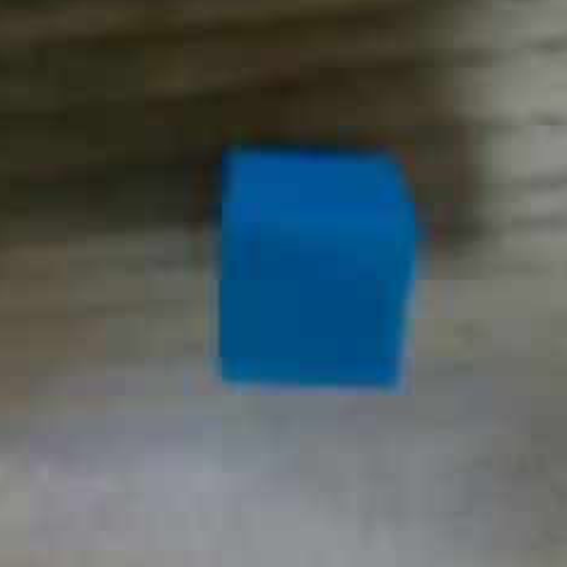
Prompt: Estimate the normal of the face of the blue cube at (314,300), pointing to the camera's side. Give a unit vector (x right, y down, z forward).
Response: x=0.01, y=0.42, z=-0.91

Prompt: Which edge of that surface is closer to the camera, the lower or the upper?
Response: Upper.

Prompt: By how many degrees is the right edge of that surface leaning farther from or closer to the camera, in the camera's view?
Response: Farther by 3°.

